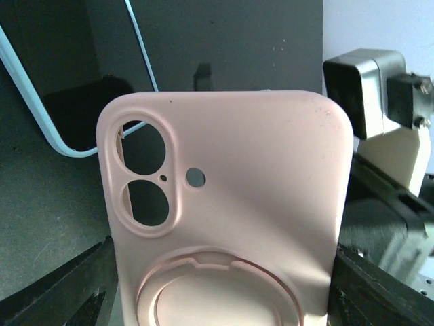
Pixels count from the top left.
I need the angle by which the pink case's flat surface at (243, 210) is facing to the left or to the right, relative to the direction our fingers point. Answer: to the left by 4 deg
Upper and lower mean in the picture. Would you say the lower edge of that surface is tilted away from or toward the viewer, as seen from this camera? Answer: away from the viewer
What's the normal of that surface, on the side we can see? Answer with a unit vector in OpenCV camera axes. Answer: (-0.09, 0.23, -0.97)
